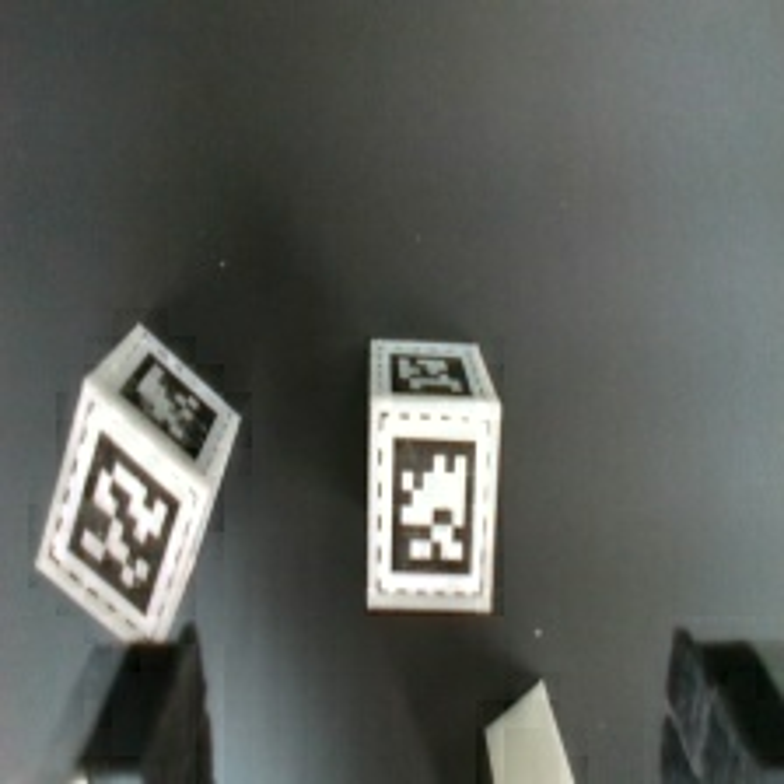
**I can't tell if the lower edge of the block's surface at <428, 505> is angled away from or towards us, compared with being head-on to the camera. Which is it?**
Away.

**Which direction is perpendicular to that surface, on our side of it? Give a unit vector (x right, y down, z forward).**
x=0.02, y=0.28, z=-0.96

